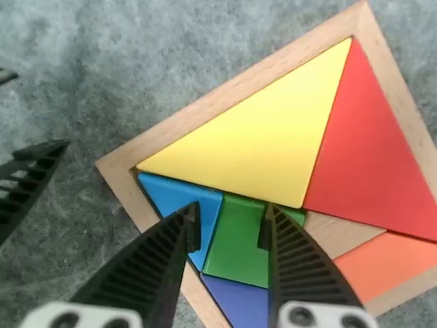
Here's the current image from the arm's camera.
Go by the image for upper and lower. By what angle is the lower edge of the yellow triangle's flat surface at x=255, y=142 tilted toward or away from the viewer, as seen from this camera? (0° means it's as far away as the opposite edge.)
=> Away by 5°.
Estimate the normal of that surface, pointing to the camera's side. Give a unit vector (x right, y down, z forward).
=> [-0.02, 0.15, -0.99]
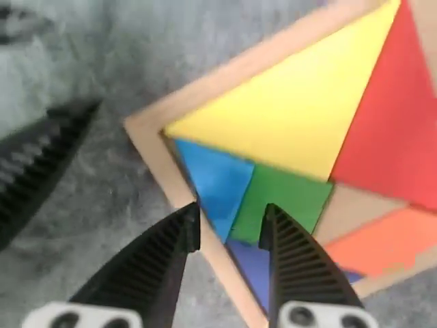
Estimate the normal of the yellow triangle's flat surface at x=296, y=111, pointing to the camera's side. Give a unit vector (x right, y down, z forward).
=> [-0.04, 0.27, -0.96]
